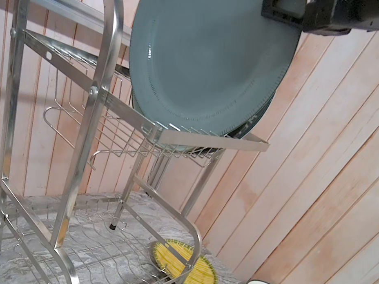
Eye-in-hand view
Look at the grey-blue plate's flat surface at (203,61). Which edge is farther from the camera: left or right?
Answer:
Left.
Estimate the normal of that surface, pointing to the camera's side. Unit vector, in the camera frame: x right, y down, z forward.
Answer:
[-0.36, -0.01, -0.93]
